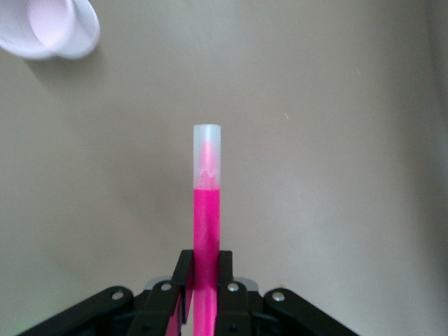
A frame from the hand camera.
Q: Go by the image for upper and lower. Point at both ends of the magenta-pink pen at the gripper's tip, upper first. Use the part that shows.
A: (208, 124) and (205, 335)
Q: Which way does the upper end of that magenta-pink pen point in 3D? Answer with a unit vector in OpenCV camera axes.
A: x=0.01, y=-0.99, z=0.14
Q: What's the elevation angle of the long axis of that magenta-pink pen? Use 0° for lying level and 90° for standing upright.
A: 26°
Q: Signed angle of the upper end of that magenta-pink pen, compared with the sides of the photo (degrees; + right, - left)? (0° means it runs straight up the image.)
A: 1
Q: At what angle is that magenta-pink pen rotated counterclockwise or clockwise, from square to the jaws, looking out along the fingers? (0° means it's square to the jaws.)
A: 1° clockwise
